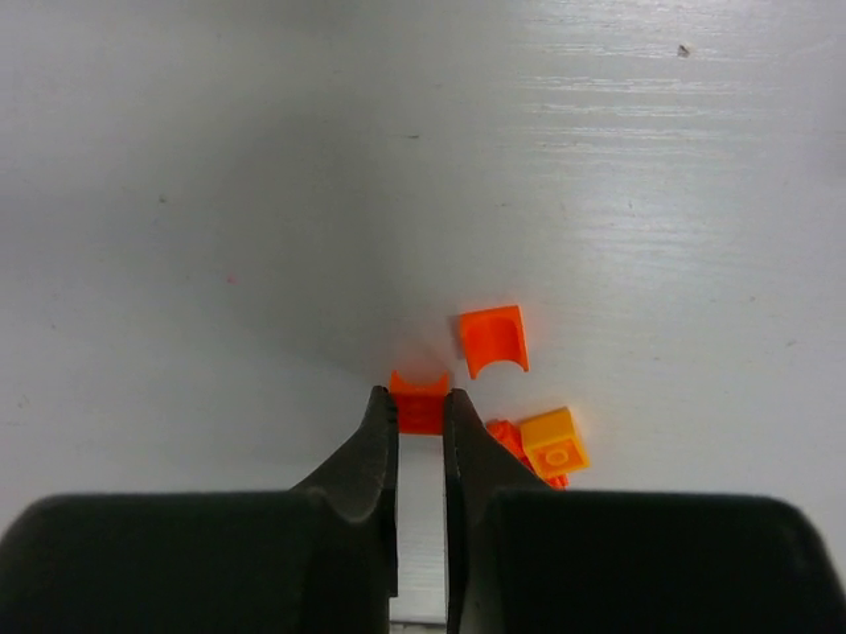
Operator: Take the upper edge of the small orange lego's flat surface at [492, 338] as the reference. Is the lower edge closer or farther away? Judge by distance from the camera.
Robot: Farther away.
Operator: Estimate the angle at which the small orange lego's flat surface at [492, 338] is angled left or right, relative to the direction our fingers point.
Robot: 1° right.
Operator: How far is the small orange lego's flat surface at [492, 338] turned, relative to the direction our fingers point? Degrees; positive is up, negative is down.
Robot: 23
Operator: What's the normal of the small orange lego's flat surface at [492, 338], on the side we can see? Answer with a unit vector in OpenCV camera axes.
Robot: x=0.01, y=0.42, z=-0.91
